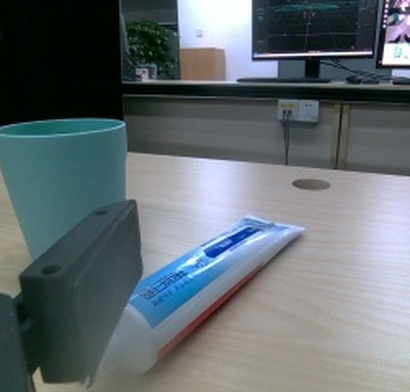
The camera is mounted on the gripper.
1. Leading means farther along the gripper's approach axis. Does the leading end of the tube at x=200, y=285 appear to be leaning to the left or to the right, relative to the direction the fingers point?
right
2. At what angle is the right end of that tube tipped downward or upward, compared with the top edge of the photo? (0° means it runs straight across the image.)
up by 40°
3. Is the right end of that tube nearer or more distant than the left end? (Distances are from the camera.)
more distant
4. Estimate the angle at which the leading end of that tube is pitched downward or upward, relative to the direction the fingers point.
down by 2°
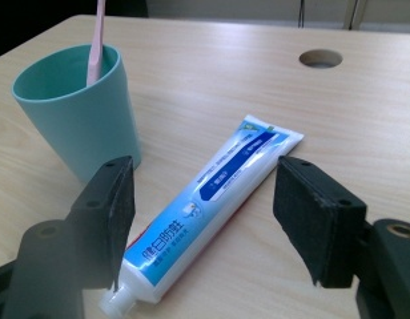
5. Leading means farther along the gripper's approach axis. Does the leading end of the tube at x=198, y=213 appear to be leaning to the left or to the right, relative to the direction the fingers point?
right
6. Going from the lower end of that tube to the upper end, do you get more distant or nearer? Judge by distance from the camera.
more distant
